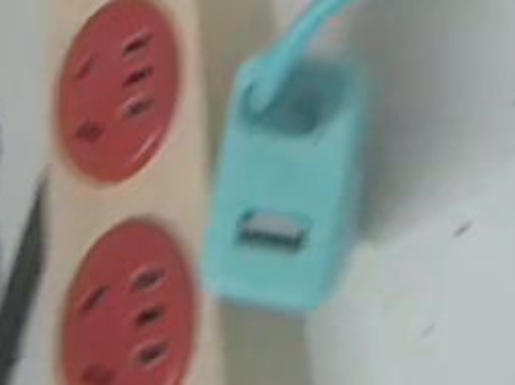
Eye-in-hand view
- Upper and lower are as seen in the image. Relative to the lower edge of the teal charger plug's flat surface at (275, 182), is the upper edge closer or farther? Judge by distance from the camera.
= closer
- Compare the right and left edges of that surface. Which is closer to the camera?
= right
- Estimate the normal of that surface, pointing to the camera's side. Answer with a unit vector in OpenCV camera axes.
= [-0.32, 0.19, -0.93]
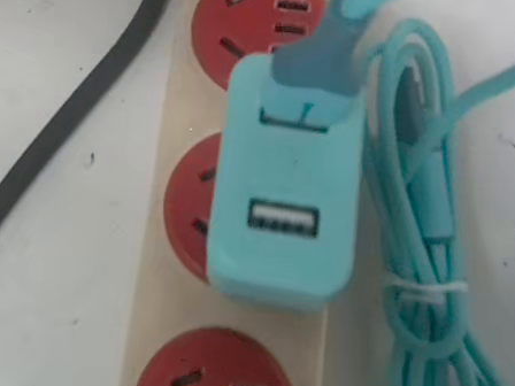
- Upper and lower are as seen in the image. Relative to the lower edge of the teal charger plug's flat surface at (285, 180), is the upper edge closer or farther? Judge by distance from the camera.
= farther
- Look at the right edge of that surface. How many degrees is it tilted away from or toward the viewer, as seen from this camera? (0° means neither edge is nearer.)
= 5 degrees away
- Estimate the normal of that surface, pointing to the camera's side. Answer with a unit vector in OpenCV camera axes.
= [0.05, -0.23, -0.97]
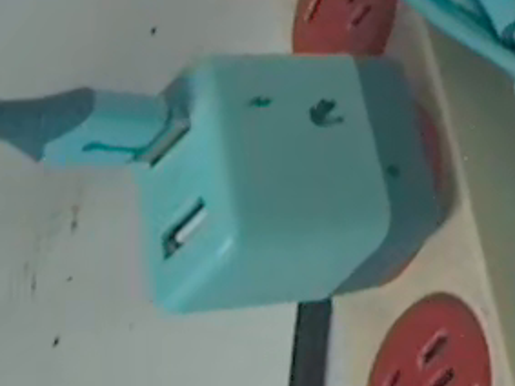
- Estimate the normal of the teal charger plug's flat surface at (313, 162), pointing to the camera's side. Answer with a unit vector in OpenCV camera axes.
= [0.50, -0.46, -0.73]
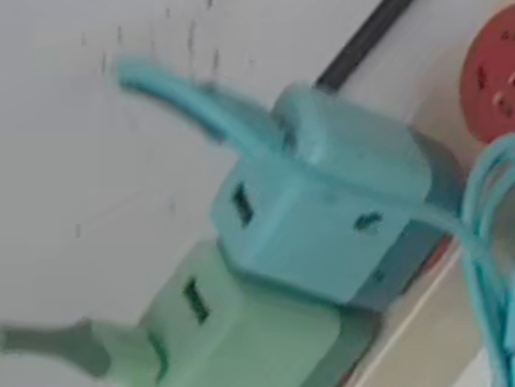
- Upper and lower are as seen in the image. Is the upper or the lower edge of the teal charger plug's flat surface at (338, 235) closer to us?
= upper
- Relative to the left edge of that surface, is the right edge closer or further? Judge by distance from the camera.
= further
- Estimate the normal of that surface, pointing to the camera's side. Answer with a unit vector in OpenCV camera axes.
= [0.20, 0.62, -0.76]
